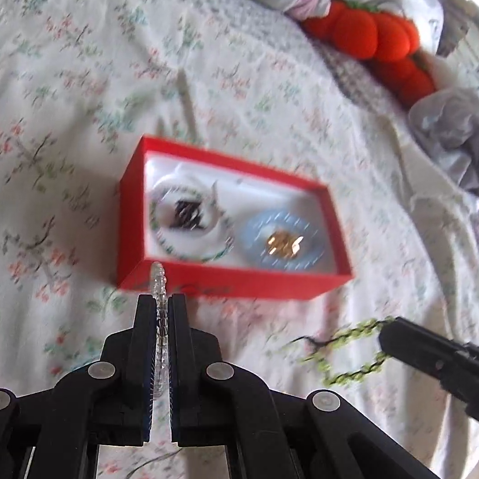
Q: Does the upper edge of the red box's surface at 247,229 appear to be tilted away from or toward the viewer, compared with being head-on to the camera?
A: away
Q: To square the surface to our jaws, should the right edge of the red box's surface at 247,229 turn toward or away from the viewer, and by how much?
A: turn it 17 degrees toward the viewer
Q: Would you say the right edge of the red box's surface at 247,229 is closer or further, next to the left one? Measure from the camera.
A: further
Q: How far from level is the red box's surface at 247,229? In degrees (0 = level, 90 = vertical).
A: 5 degrees
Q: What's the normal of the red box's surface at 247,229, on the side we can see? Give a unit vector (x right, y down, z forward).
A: [0.47, -0.47, -0.75]
